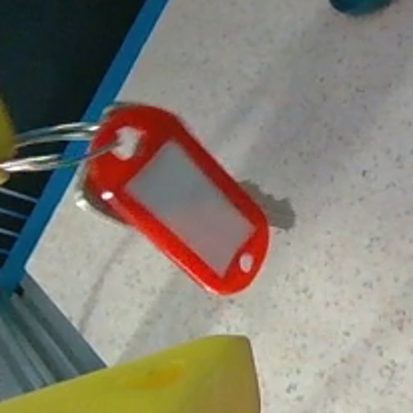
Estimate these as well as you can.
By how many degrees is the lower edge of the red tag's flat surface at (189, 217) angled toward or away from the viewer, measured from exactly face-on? away from the viewer by 18°
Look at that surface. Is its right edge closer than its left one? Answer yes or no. no
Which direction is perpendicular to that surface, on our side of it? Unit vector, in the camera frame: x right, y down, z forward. (0.36, 0.28, -0.89)
